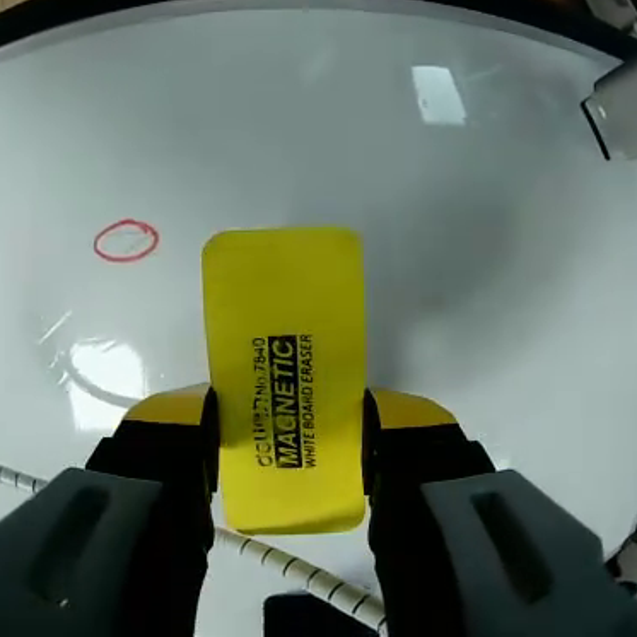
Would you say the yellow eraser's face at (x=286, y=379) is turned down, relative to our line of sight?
yes
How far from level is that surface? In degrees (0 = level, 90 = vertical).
6°
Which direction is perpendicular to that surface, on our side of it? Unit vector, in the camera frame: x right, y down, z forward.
x=0.05, y=0.08, z=-1.00
